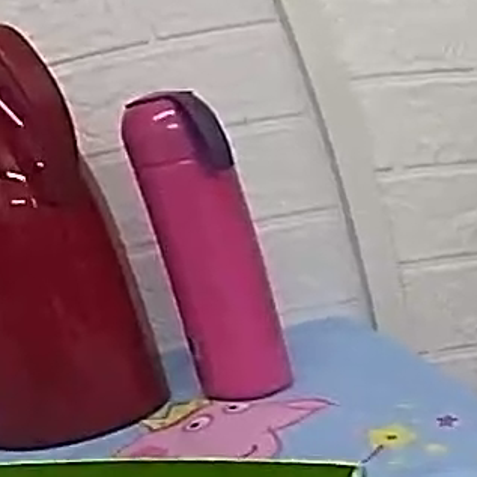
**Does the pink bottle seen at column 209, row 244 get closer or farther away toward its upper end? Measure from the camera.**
closer

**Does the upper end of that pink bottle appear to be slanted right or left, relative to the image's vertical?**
left

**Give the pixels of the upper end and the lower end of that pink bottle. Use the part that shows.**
column 155, row 93 and column 252, row 399

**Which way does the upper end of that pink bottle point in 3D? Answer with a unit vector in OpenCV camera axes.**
x=-0.23, y=-0.96, z=-0.17

